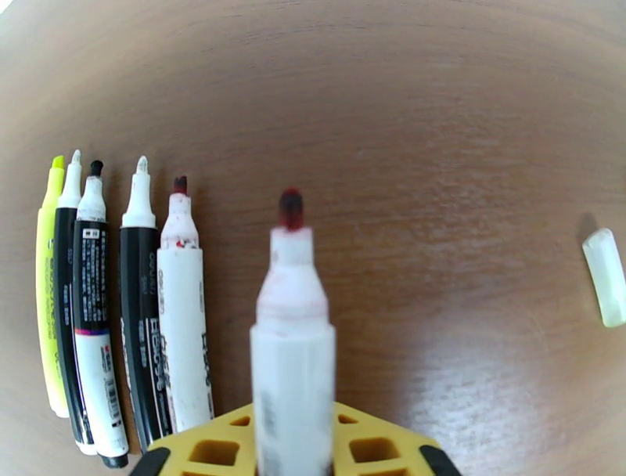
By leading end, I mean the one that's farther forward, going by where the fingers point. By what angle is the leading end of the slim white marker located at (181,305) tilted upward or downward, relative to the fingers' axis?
Up by 56 degrees.
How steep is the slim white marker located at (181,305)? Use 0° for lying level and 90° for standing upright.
3 degrees.
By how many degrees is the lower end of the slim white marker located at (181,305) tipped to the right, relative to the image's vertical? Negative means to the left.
4
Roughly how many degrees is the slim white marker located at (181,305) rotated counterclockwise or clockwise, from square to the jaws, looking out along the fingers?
CCW by 4 degrees.
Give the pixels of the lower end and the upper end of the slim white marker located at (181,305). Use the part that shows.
(196,431) and (180,176)
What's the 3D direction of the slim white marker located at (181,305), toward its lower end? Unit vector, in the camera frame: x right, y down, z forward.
[0.06, 0.99, -0.13]
